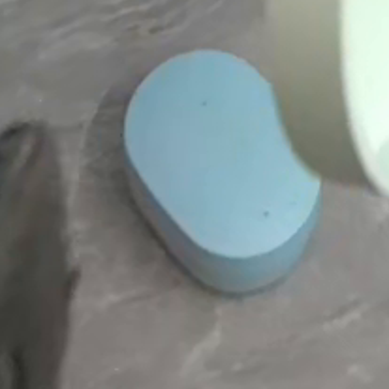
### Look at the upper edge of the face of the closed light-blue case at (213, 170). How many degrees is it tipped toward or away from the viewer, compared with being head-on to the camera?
Away by 28°.

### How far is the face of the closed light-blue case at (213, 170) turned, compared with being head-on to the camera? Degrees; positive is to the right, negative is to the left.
-1

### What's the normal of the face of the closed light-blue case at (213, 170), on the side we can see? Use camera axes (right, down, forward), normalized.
x=-0.03, y=-0.45, z=-0.89

